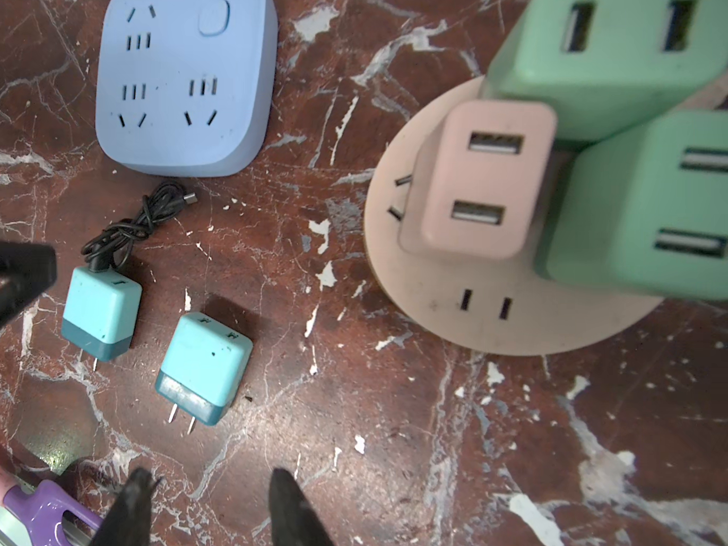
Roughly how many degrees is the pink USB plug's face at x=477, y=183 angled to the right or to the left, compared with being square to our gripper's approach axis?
23° left
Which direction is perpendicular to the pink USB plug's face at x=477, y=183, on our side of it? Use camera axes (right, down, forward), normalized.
(0.05, 0.04, -1.00)
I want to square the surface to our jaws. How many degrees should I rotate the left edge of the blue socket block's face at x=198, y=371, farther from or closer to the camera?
Turn it 24° closer to the camera
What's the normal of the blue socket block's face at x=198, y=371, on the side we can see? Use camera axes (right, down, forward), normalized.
(0.01, -0.03, -1.00)
